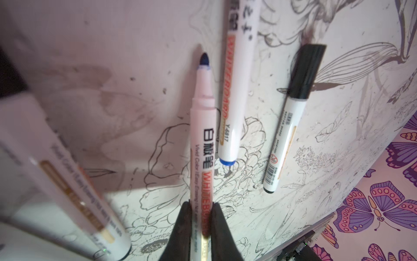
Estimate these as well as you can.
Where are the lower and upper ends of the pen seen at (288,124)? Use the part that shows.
(266,192) and (313,44)

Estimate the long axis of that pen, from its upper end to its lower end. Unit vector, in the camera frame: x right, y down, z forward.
x=-0.02, y=0.85, z=0.52

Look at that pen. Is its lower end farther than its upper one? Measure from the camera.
yes

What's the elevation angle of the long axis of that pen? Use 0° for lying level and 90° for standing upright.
0 degrees

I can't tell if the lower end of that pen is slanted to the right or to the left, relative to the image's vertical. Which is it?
left

